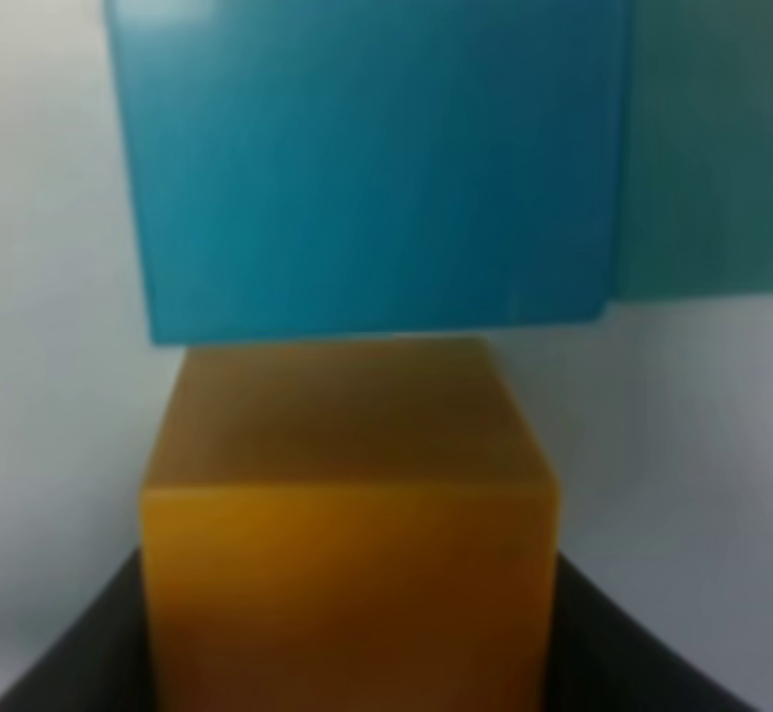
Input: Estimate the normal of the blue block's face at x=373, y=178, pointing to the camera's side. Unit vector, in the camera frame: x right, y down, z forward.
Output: (0.11, 0.36, -0.93)
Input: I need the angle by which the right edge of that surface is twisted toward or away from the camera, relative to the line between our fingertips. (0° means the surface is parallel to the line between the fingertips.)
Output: 1 deg toward the camera
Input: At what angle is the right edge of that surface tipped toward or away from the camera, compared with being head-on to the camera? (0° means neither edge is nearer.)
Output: 6 deg away from the camera
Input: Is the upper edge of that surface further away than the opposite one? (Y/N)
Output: N
